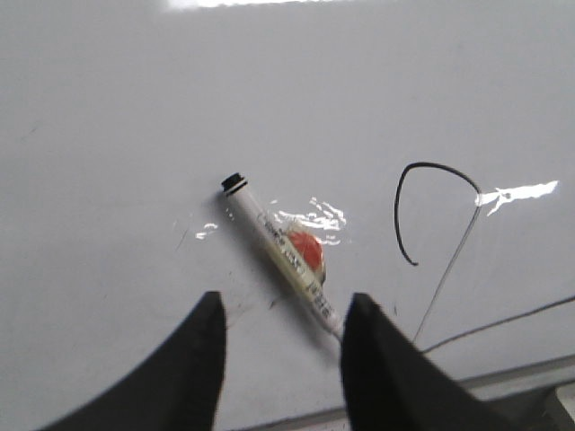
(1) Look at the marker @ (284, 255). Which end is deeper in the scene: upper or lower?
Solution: The lower end
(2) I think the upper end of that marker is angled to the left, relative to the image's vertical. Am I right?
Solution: Yes
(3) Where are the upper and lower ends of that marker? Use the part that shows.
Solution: (228, 177) and (343, 338)
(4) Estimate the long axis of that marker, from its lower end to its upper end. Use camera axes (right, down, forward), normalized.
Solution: [-0.57, -0.81, -0.15]
